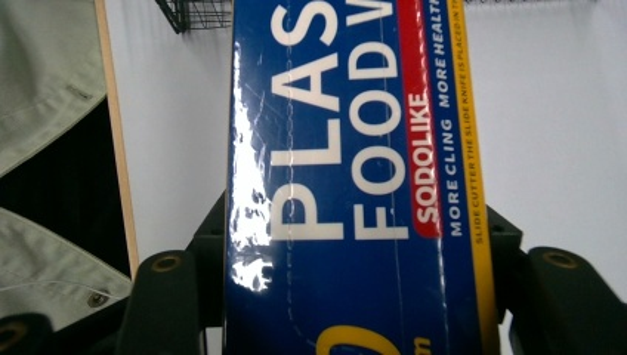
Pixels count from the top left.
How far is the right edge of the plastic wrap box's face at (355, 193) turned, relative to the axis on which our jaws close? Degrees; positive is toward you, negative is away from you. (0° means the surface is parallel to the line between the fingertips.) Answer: 6
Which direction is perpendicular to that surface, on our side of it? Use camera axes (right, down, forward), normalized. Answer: [-0.10, -0.17, -0.98]
